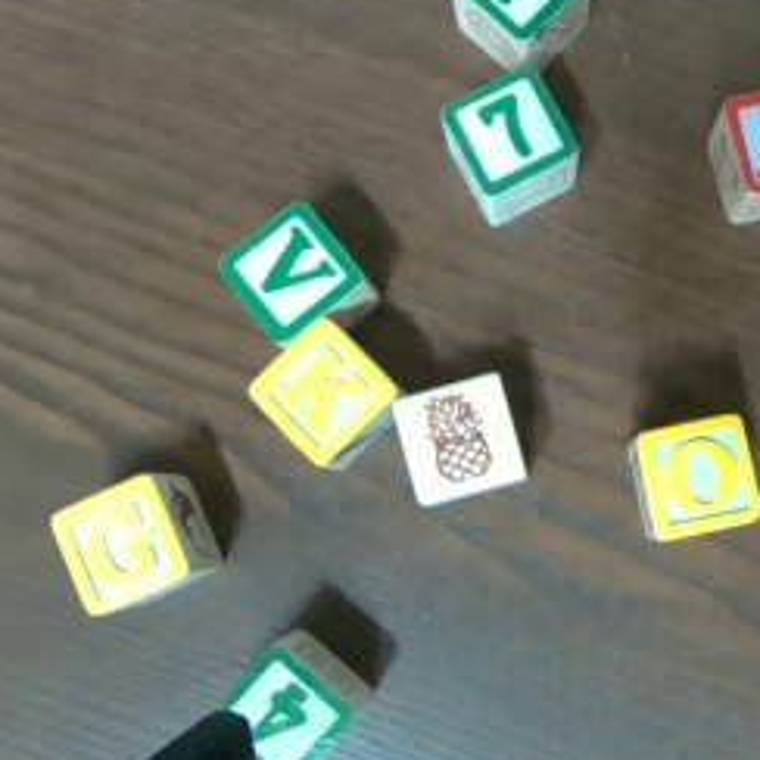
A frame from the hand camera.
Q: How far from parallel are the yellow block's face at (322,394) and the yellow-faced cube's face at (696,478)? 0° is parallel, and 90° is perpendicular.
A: 1 degree.
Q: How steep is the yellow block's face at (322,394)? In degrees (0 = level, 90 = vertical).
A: 1 degree.
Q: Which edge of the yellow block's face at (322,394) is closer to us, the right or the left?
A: Right.
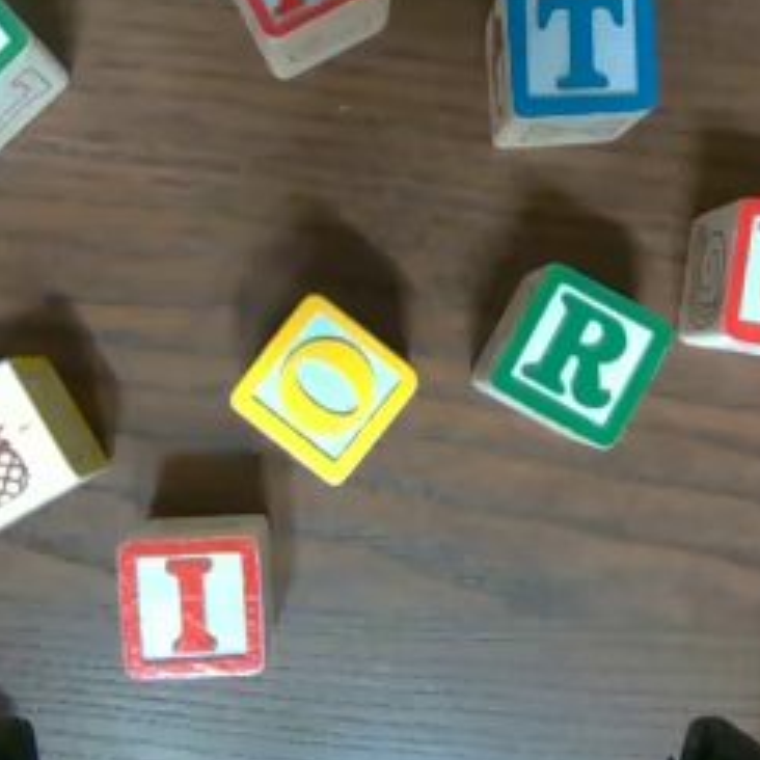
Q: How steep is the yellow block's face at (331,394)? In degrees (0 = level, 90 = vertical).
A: 0 degrees.
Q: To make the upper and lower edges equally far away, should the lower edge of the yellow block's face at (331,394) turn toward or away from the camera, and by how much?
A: Turn it toward the camera by 2 degrees.
